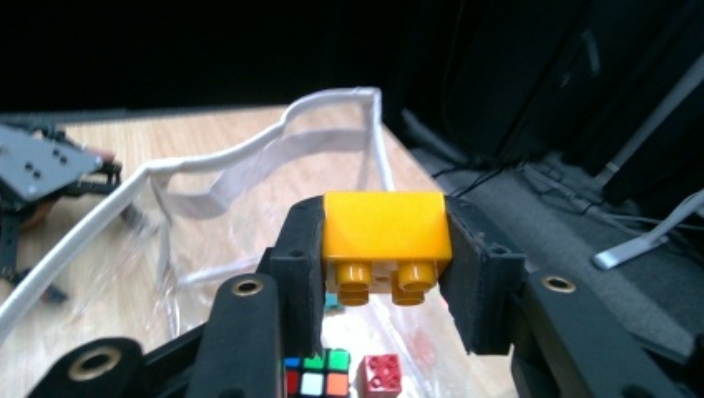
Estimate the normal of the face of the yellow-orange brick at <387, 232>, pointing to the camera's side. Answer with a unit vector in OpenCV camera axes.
(0.09, -0.48, -0.87)
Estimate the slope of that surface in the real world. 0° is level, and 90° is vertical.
18 deg
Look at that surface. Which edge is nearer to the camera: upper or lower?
lower
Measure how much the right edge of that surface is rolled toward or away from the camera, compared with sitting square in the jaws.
away by 5 deg
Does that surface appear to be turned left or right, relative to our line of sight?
right
